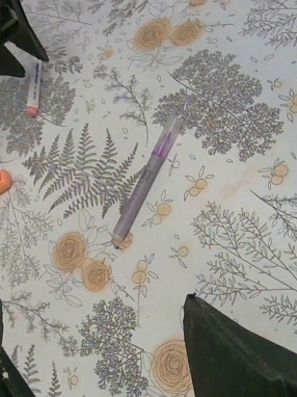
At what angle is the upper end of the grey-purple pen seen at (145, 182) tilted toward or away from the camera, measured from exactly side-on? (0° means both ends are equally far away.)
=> Away from the camera by 14 degrees
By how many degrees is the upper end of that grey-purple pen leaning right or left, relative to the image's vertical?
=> Right by 27 degrees
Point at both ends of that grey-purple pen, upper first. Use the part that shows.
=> (178, 117) and (113, 244)
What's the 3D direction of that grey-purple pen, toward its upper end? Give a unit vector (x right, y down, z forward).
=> [0.44, -0.87, 0.21]
